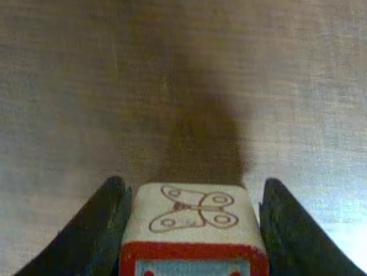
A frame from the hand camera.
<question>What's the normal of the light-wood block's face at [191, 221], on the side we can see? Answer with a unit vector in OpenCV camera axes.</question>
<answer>[0.04, -0.96, -0.28]</answer>
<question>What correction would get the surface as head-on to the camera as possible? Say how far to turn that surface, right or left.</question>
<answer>Turn it 5° left</answer>
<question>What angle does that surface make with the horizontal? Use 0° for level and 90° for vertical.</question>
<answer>89°</answer>
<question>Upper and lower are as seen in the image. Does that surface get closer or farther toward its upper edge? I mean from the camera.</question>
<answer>Farther</answer>
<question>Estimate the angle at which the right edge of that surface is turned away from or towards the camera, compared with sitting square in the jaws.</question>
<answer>2° away</answer>
